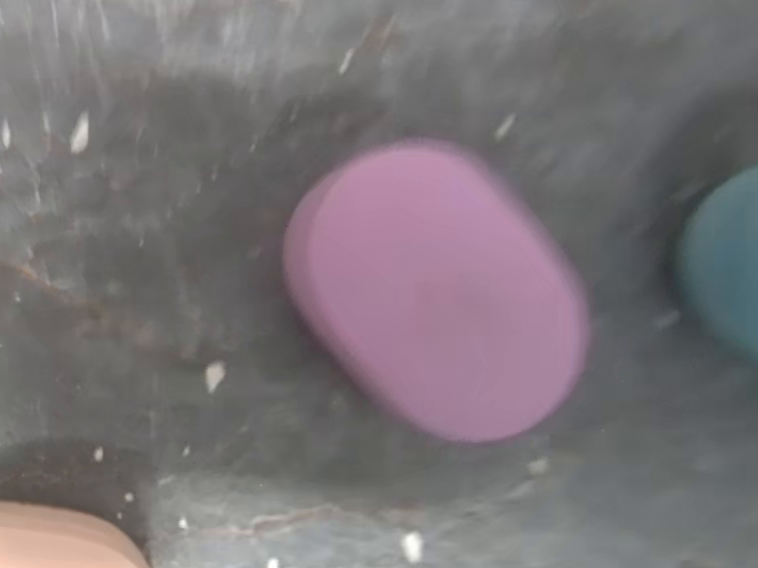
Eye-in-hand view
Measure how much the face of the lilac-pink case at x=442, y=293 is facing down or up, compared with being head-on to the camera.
Down by 2°
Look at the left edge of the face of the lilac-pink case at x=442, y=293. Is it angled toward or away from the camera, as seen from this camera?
Toward
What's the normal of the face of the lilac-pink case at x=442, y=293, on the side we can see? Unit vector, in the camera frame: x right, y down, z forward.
x=0.38, y=0.02, z=-0.93
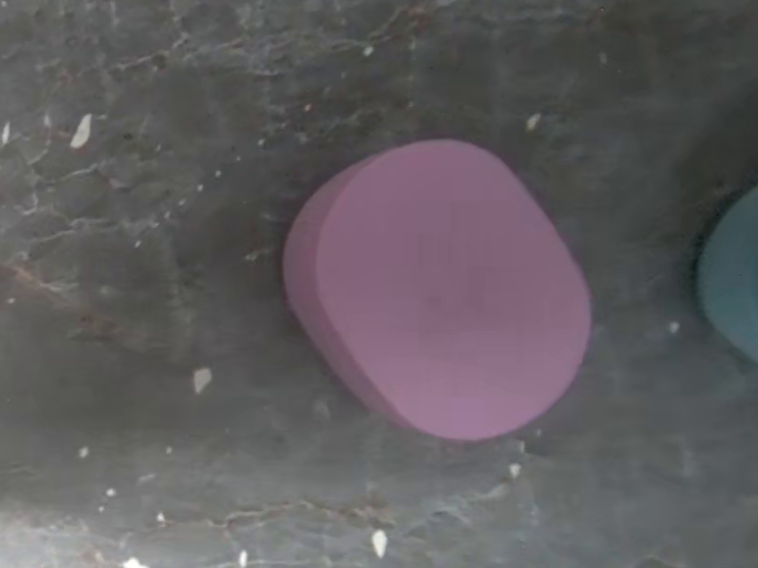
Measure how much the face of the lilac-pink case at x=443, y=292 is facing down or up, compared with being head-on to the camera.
Down by 2°
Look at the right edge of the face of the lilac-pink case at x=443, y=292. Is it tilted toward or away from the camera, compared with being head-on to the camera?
Away
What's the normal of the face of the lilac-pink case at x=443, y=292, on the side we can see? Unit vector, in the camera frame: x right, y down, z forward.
x=0.43, y=0.02, z=-0.90
